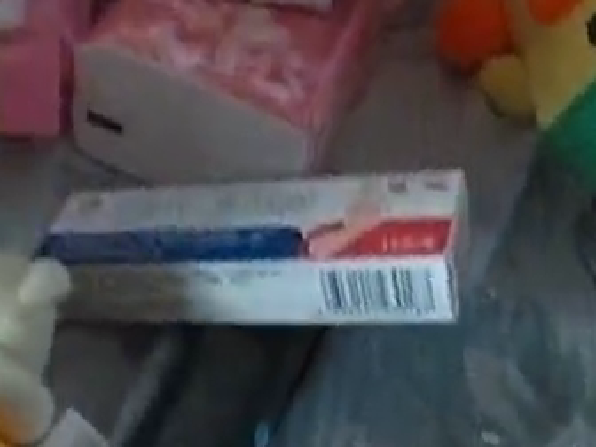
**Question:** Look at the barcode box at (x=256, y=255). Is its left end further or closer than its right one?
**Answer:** Further.

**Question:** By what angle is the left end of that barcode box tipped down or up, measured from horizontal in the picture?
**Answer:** 2° down.

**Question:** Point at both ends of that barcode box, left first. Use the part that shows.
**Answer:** (x=41, y=261) and (x=468, y=245)

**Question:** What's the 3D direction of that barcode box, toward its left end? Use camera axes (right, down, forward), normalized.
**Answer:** x=-0.95, y=0.04, z=0.32

